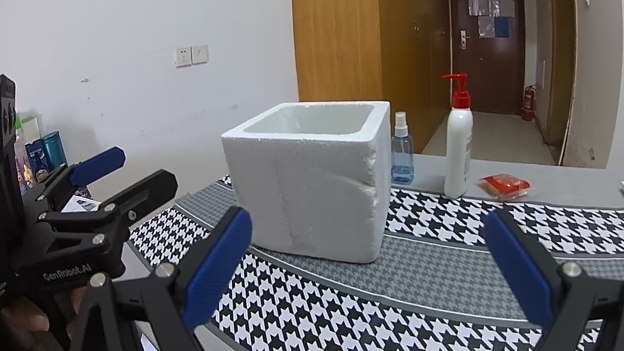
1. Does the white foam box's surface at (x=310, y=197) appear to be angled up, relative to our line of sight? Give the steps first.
Normal (right, down, forward): x=-0.33, y=0.45, z=-0.83
Result: no
